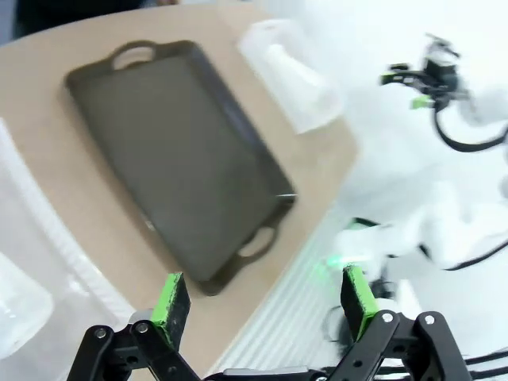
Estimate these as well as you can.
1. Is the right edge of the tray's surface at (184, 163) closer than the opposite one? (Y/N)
N
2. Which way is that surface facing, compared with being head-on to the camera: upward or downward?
up
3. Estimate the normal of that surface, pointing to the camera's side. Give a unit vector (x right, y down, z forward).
(0.65, -0.29, -0.70)
